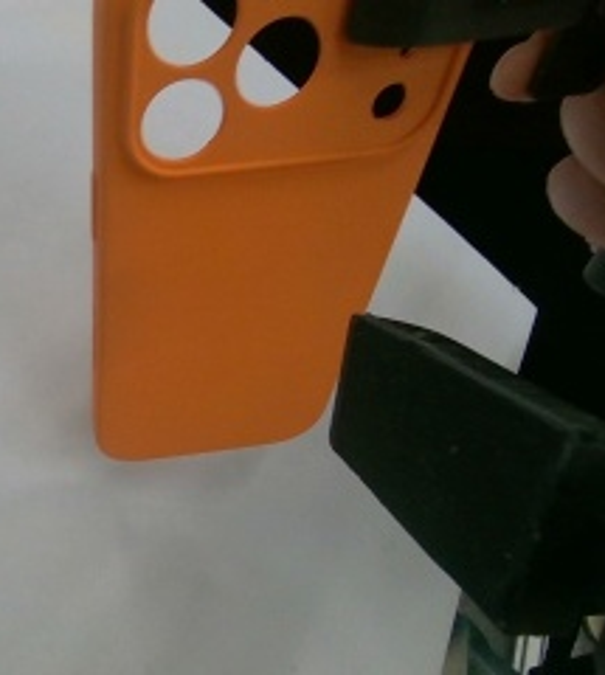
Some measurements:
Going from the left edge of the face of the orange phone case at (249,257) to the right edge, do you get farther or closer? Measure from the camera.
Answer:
farther
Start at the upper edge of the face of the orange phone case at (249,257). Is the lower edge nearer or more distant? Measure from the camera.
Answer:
more distant
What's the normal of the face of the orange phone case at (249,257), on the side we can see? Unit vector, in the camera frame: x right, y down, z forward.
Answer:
(0.41, 0.67, -0.62)
